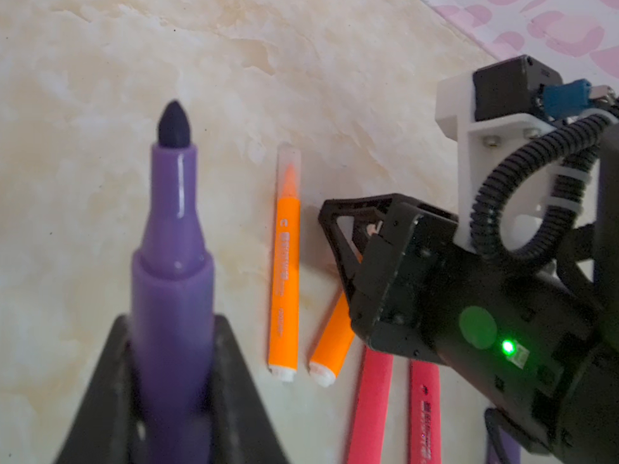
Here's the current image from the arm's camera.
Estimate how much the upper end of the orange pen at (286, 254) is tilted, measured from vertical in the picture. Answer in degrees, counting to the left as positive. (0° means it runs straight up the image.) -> -1
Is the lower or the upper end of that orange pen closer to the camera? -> the lower end
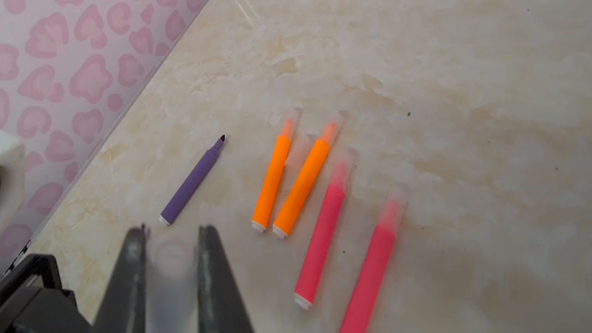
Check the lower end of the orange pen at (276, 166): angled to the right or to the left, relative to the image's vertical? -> to the left
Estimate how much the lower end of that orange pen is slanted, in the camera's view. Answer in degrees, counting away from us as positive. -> -26
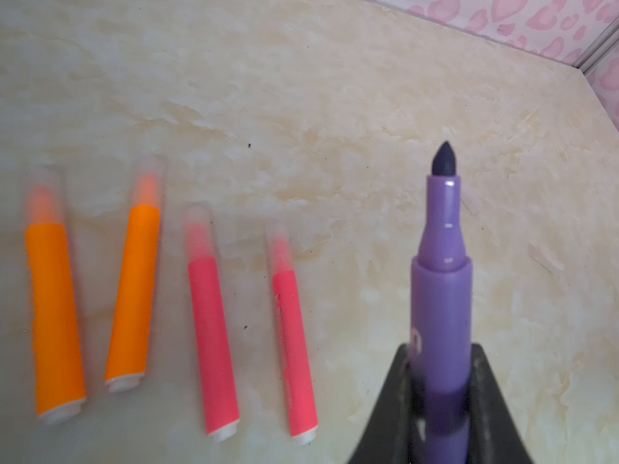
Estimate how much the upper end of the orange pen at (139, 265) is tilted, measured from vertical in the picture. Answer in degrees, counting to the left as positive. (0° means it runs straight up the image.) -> -7
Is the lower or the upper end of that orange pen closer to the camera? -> the lower end
